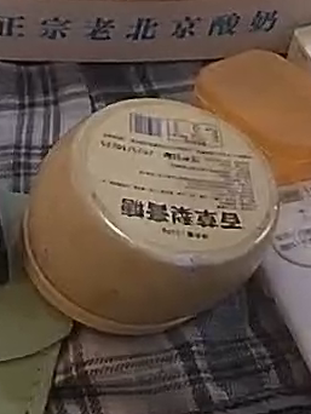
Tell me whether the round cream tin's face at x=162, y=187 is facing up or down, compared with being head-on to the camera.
Up.
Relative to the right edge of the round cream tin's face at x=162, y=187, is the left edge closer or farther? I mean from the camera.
Closer.
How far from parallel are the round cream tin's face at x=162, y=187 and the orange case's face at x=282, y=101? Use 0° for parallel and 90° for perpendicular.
14 deg.
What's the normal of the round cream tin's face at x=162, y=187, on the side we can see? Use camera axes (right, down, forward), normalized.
[0.36, -0.54, -0.76]
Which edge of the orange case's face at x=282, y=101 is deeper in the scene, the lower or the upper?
The upper edge.
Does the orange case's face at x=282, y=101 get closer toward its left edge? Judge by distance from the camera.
Yes.
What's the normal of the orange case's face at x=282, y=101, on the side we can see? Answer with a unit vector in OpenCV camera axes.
[0.14, -0.63, -0.76]
